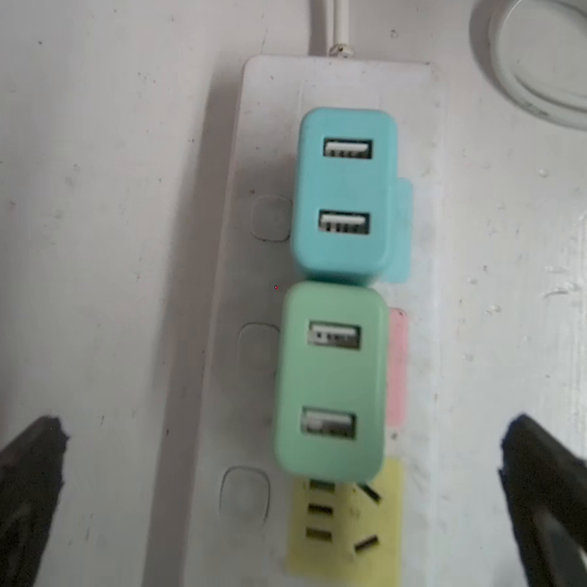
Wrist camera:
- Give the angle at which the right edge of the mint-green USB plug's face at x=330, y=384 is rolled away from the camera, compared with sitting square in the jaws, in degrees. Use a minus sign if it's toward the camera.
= -8
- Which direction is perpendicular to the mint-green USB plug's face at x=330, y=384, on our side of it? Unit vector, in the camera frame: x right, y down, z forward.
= (-0.09, -0.01, -1.00)
